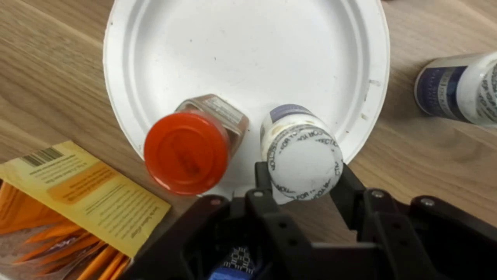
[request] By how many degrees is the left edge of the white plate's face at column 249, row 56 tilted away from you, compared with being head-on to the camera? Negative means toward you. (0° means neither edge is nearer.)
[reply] 4
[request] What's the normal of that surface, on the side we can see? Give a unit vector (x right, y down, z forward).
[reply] [-0.07, 0.19, -0.98]
